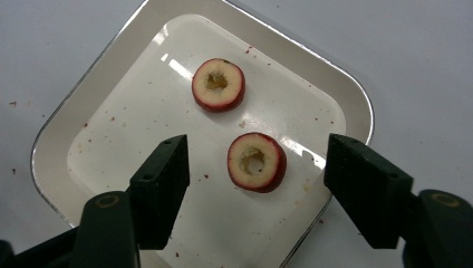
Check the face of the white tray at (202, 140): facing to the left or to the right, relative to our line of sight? to the left
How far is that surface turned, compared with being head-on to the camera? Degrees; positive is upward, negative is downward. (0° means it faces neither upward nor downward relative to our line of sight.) 8
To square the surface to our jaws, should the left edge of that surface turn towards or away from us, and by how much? turn it 8 degrees towards us
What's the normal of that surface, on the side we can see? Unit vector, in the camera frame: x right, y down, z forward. (-0.14, -0.17, -0.98)
